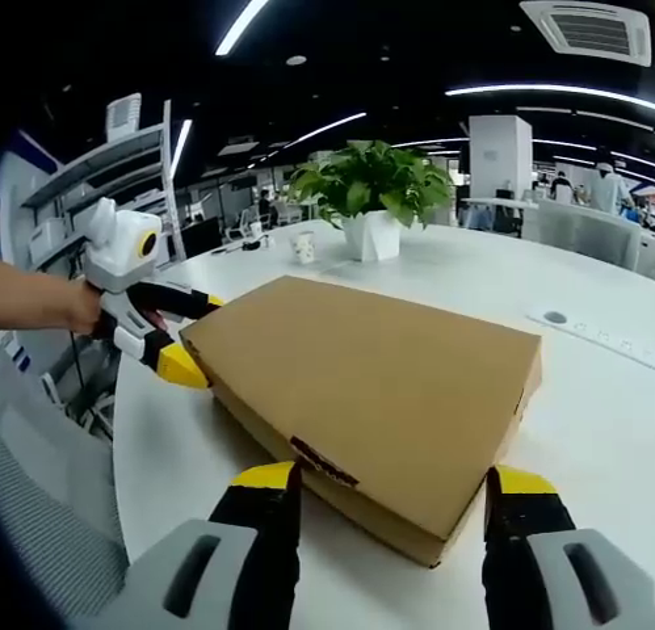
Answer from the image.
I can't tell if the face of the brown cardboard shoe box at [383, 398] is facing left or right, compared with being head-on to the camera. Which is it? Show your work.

Normal (right, down, forward): (-0.20, -0.88, -0.43)
Result: left

